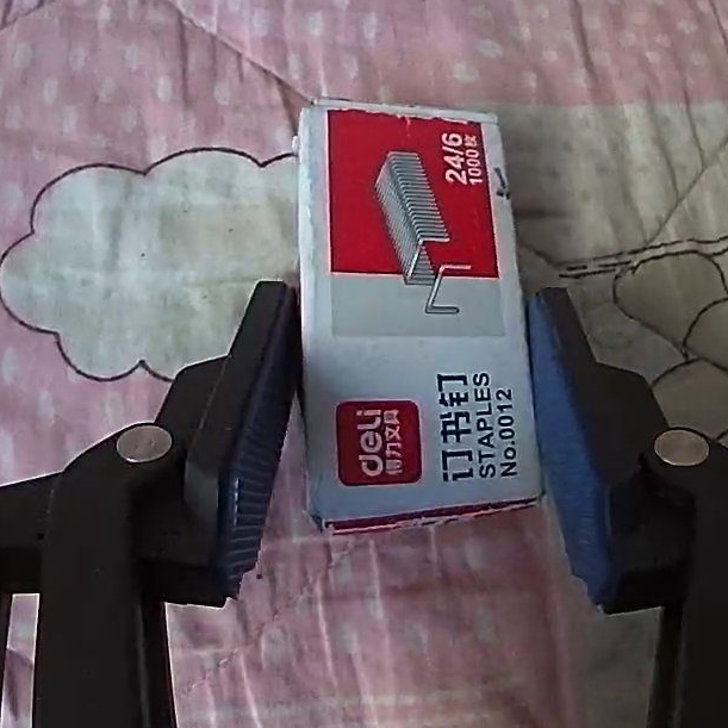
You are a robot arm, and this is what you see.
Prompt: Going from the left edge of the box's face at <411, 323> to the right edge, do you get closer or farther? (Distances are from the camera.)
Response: Farther

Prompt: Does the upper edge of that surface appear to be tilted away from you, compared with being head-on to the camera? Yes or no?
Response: Yes

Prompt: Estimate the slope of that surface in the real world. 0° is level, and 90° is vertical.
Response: 3 deg

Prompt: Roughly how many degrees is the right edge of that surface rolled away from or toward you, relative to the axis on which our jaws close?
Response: 15 deg away from me

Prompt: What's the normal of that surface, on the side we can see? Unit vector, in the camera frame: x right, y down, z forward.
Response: (0.22, -0.16, -0.96)

